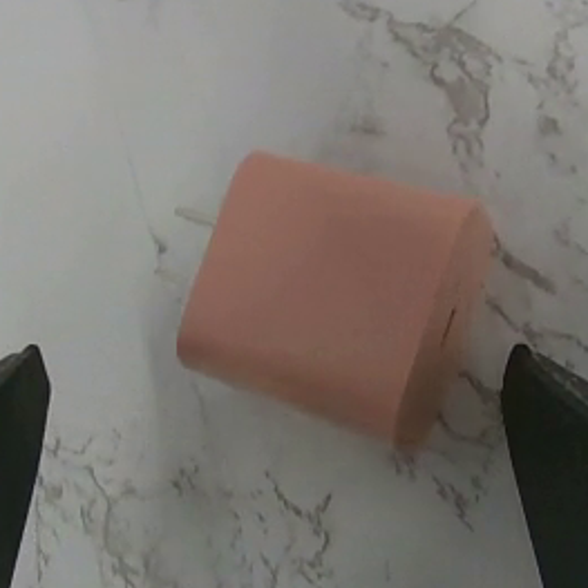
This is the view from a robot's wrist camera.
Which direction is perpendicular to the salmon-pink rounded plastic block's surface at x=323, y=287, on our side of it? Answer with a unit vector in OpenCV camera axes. x=-0.36, y=-0.14, z=-0.92
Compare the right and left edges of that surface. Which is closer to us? Right
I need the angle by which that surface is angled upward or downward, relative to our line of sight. Up by 9°
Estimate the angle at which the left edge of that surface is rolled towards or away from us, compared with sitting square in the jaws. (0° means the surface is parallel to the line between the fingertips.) Away by 22°
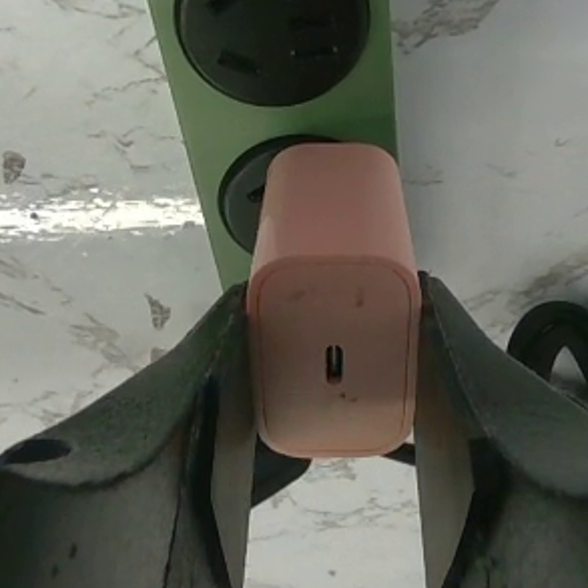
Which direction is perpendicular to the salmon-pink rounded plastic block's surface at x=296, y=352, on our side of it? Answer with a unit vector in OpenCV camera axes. x=-0.12, y=0.53, z=-0.84
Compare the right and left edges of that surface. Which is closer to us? Right
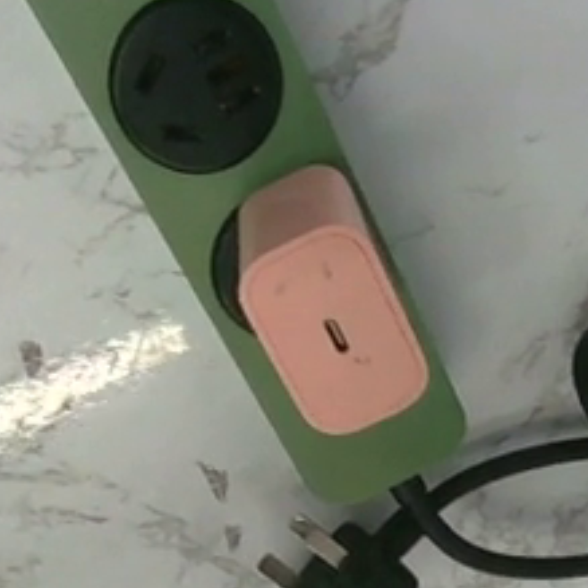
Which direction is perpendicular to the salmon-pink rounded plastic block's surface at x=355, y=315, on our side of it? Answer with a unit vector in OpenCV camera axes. x=0.05, y=0.36, z=-0.93
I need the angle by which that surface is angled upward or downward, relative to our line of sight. Down by 22°
